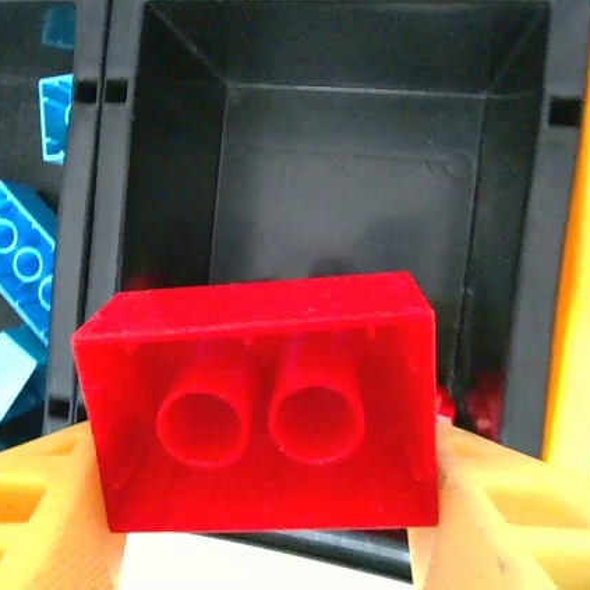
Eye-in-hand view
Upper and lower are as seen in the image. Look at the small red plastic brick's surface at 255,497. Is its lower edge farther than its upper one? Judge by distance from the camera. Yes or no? yes
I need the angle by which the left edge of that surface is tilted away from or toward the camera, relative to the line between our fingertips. away by 4°
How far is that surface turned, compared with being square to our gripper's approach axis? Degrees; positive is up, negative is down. 17
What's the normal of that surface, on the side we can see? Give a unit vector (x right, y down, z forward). (-0.02, 0.24, -0.97)
